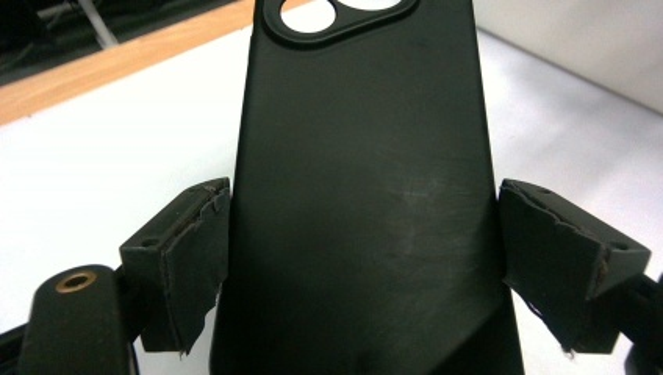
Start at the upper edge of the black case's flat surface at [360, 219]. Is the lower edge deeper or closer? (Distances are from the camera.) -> Closer.
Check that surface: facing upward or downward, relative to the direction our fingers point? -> Up.
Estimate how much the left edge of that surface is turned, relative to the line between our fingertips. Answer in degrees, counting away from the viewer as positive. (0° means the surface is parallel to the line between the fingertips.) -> -1
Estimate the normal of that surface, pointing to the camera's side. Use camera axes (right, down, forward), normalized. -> x=0.01, y=-0.29, z=-0.96
